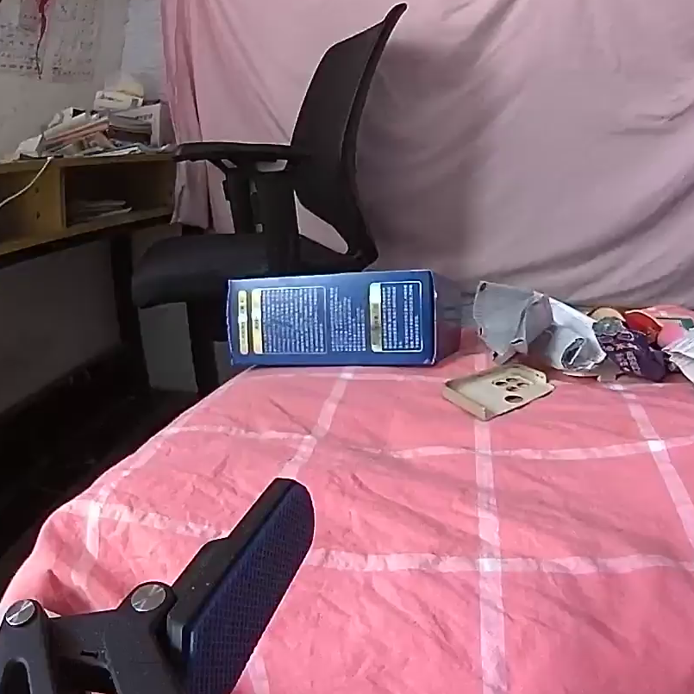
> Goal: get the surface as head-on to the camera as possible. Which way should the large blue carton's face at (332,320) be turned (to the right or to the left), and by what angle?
Turn it 21 degrees right
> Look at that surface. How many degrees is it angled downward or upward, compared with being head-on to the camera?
3 degrees down
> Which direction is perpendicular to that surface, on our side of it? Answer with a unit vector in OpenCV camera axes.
(-0.34, 0.10, -0.94)
